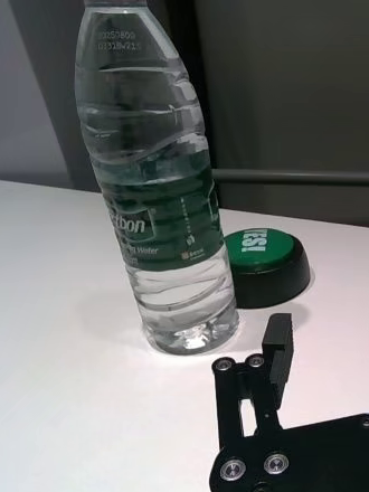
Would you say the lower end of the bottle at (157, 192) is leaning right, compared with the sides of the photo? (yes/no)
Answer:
Yes.
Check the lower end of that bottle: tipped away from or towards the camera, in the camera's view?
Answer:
Away from the camera.
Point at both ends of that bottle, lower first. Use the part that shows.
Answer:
(194, 353) and (114, 0)
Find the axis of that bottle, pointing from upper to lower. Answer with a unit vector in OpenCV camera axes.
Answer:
(0.17, 0.90, 0.40)
